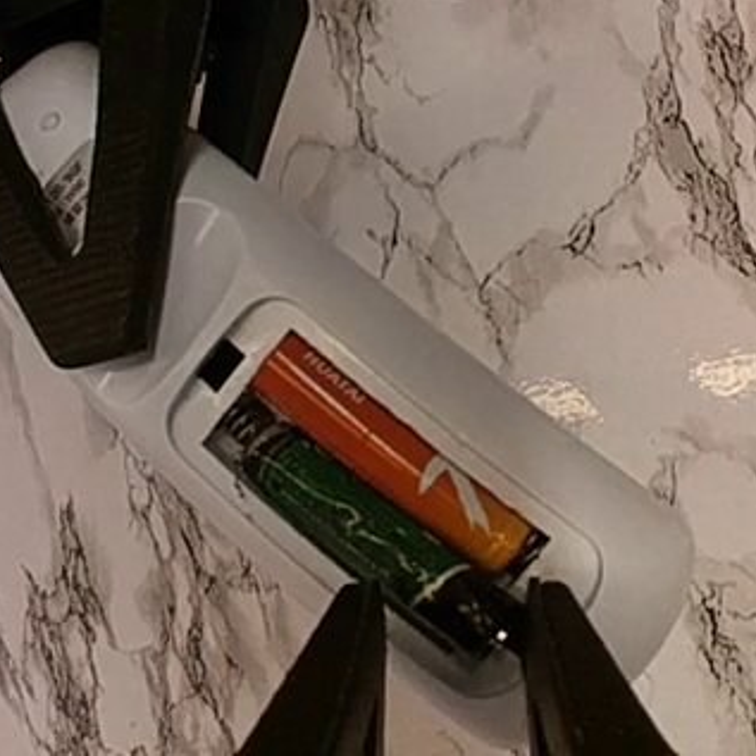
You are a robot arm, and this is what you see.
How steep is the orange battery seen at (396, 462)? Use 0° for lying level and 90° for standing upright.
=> 13 degrees.
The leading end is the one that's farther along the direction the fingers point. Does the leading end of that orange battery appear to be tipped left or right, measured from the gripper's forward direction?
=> Left.
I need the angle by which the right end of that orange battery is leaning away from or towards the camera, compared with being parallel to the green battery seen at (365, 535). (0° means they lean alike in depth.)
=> 2 degrees away.
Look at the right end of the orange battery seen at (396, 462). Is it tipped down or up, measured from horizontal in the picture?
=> Down.
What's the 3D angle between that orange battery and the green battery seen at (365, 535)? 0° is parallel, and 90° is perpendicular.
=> 2 degrees.
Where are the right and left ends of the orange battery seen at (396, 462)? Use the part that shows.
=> (530, 561) and (267, 357)
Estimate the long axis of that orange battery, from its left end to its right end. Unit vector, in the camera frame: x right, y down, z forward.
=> (0.77, 0.61, -0.19)
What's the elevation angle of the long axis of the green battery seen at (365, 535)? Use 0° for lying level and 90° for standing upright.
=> 11 degrees.
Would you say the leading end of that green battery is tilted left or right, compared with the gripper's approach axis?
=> Left.
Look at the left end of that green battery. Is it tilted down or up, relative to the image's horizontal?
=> Up.
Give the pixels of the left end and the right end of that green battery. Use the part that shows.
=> (223, 417) and (513, 645)
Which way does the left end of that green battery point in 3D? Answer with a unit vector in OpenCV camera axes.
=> (-0.77, -0.60, 0.22)
